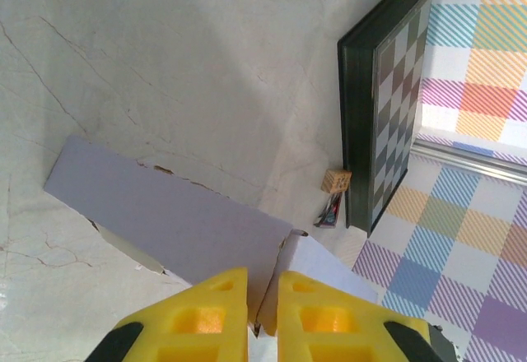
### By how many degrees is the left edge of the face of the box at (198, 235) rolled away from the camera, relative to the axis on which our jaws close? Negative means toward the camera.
27

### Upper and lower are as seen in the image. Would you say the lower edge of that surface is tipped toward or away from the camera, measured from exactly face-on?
Toward

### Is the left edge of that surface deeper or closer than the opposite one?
Deeper

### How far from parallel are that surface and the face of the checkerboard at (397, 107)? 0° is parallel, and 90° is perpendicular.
89°

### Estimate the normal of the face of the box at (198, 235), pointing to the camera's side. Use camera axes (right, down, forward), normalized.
[-0.44, -0.26, -0.86]

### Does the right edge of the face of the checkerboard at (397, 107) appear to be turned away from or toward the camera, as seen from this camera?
Away

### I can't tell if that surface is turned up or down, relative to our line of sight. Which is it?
Down

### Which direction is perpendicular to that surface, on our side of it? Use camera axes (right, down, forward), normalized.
[0.78, 0.34, -0.53]

